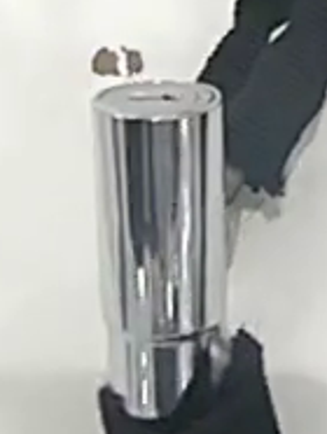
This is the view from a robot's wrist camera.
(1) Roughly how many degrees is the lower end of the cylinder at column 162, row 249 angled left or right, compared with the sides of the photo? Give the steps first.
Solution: Ends: lower column 161, row 418; upper column 164, row 82
Result: 0 deg
